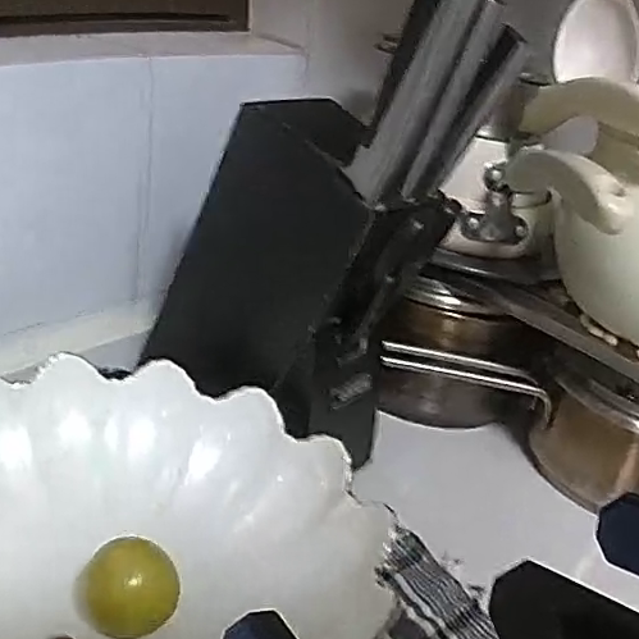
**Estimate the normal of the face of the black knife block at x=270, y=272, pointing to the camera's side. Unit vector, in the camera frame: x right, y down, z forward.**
(-0.61, 0.21, -0.77)

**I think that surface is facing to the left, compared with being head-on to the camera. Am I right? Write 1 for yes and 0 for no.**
1

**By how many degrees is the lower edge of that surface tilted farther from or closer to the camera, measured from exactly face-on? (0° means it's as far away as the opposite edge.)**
13 deg farther.

